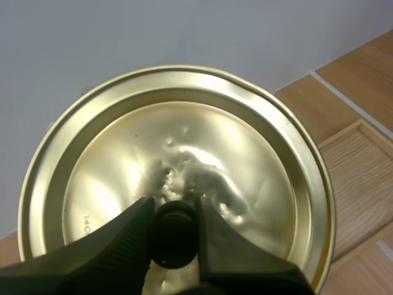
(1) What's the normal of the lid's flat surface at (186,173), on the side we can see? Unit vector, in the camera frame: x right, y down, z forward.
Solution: x=0.00, y=-0.07, z=-1.00
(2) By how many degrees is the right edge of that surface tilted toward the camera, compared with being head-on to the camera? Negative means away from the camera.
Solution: 3
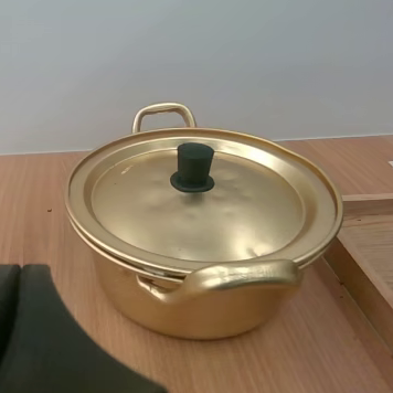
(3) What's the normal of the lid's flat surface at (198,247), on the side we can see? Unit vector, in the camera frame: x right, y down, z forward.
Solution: x=0.06, y=-0.83, z=-0.55
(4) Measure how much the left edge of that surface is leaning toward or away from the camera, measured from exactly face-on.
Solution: Toward by 6 degrees
